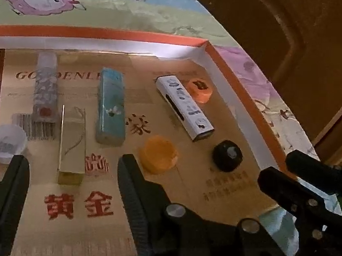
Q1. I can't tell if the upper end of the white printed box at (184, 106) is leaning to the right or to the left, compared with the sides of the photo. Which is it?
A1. To the left

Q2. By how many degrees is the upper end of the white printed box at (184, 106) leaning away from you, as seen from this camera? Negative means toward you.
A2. 25

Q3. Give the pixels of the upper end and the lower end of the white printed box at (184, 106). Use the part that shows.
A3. (161, 74) and (206, 138)

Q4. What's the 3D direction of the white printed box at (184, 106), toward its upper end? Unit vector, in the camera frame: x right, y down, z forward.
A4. (-0.50, -0.78, 0.38)

